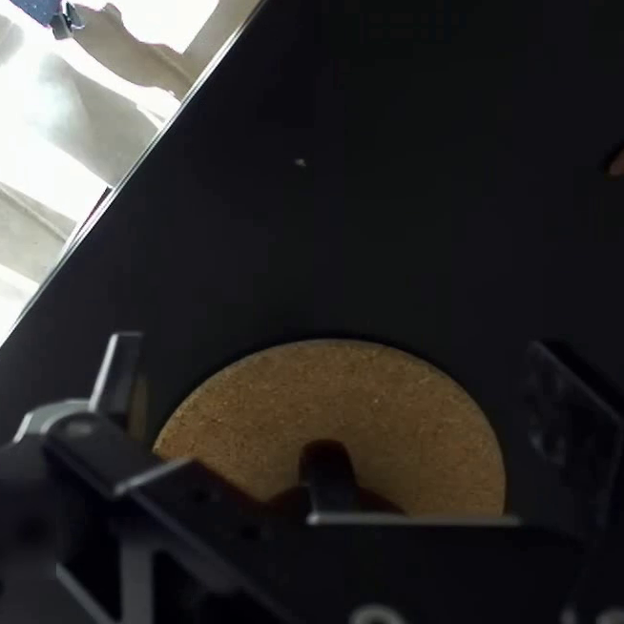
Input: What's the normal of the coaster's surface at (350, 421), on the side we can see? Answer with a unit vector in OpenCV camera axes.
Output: x=0.14, y=0.37, z=-0.92
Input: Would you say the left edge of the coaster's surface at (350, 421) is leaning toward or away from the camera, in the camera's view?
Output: Toward.
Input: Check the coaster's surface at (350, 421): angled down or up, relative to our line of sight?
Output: Down.
